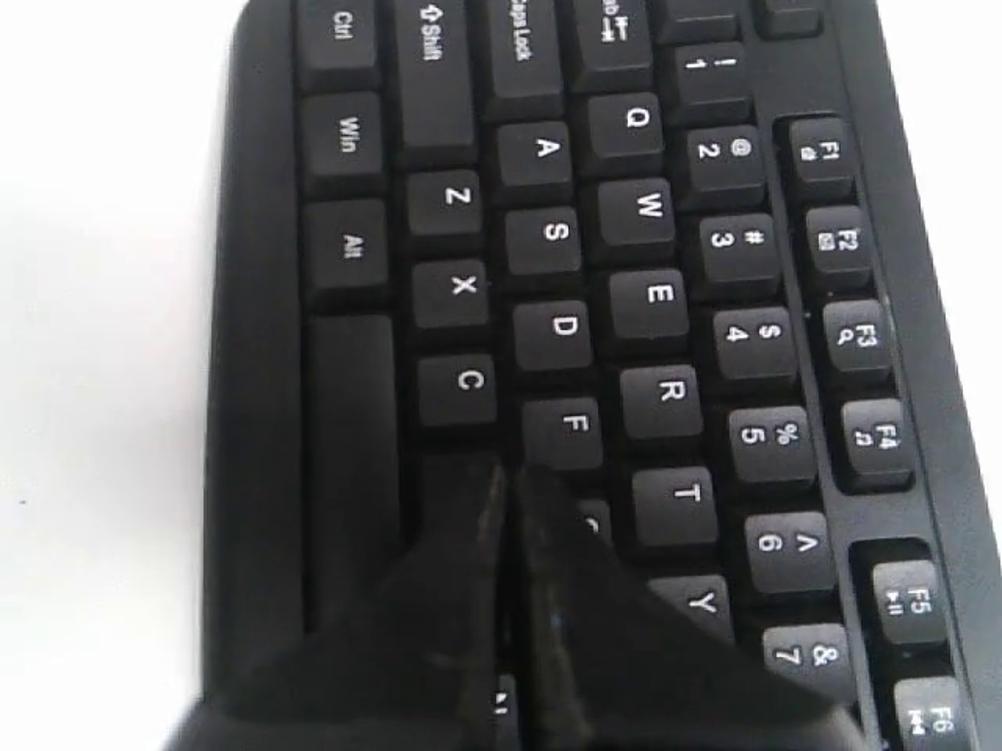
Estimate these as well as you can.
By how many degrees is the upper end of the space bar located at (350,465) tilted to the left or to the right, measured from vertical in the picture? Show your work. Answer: Ends: upper (350,315); lower (349,626)
Result: 0°.
